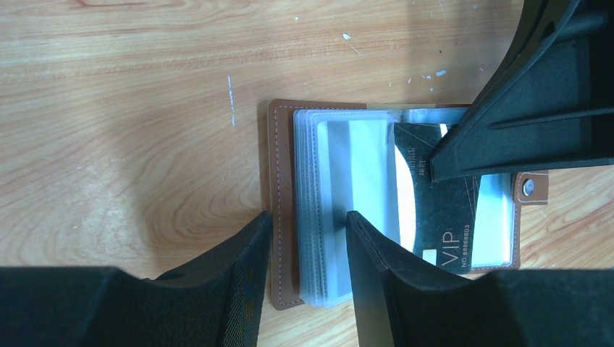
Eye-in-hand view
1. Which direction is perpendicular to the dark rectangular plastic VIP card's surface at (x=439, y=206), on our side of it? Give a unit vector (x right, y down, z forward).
[0.17, 0.07, -0.98]
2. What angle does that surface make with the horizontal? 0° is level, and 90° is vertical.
15°.
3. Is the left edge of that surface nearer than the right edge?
Yes.
